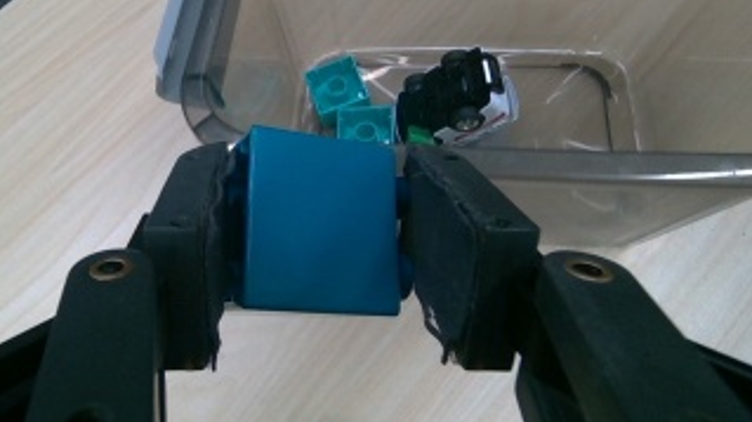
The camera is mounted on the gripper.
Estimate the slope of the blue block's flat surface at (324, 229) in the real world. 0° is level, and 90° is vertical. 22°
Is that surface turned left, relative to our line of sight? No
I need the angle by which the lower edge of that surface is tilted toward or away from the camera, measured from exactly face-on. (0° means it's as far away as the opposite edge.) Toward by 8°
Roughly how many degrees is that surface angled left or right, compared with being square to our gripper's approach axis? Right by 9°
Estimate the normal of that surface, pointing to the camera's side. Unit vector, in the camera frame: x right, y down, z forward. [0.33, -0.17, -0.93]
